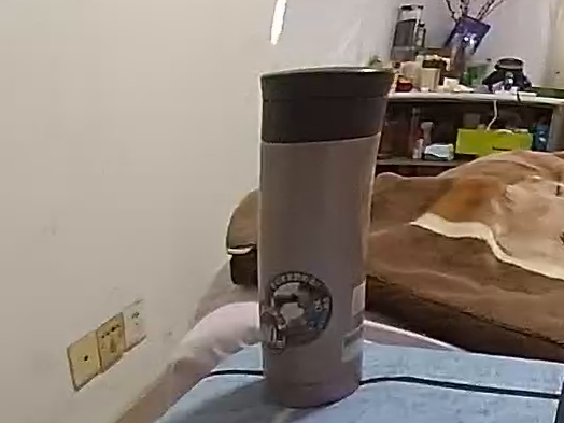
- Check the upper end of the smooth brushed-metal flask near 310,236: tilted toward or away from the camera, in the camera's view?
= Toward the camera.
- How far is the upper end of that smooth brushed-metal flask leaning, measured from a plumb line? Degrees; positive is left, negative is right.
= -2
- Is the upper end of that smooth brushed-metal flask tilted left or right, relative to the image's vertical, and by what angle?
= Right by 3°.
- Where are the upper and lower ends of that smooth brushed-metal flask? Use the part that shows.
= 328,68 and 311,408
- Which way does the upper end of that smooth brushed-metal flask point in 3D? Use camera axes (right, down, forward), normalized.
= [-0.03, -0.99, -0.17]
